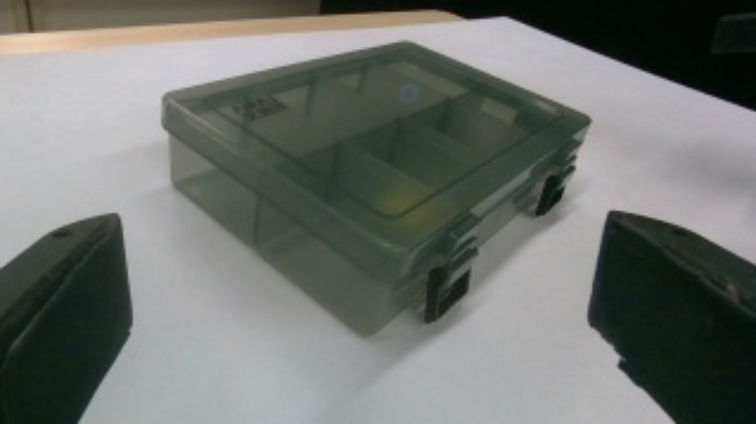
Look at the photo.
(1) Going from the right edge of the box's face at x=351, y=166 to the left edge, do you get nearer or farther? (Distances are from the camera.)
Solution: nearer
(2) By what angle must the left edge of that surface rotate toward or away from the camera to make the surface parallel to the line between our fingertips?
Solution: turn it 9° away from the camera
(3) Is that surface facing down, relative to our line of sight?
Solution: no
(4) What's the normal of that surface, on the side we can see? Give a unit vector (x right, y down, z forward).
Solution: [0.22, -0.82, -0.53]
